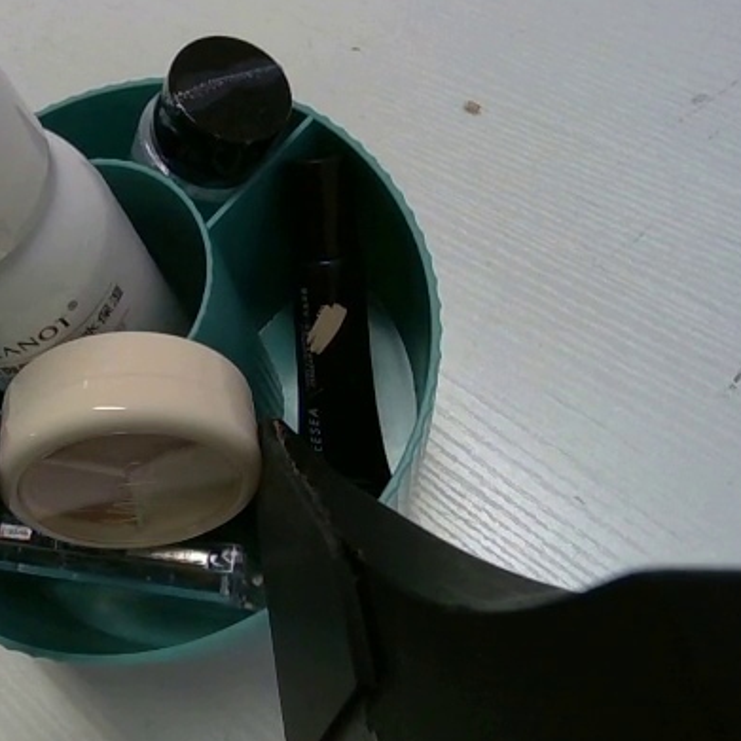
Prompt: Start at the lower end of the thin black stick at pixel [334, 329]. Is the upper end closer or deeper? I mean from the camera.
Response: closer

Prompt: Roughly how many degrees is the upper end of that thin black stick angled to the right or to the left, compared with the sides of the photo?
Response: 6 degrees to the left

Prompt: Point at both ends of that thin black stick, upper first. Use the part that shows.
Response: [317, 158] and [351, 499]

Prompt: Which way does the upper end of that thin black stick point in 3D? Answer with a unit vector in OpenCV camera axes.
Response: (-0.08, -0.96, -0.28)

